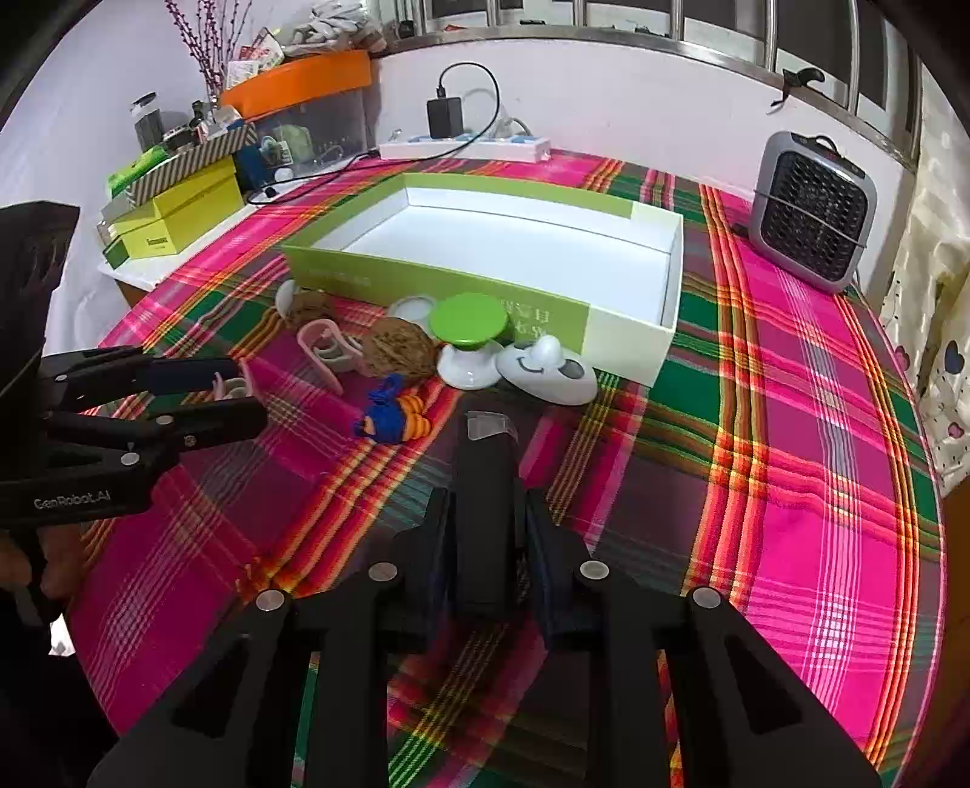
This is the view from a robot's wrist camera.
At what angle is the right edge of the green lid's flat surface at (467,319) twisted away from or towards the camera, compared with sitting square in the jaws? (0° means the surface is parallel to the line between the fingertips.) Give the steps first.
Normal (right, down, forward): [-0.05, -0.62, -0.78]
Line between the fingertips: [1.00, 0.00, 0.01]
Result: 3° towards

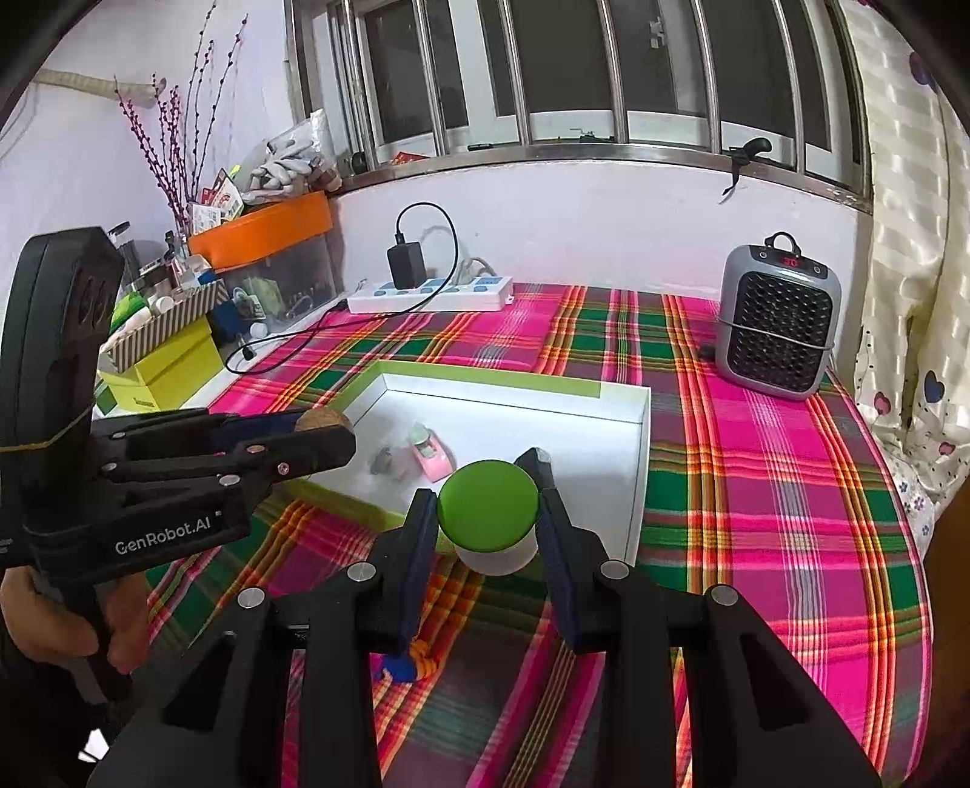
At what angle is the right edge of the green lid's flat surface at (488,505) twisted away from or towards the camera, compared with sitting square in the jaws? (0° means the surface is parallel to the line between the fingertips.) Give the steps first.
Normal (right, down, forward): [-0.17, -0.65, -0.74]
Line between the fingertips: [1.00, 0.00, 0.01]
Result: 11° towards

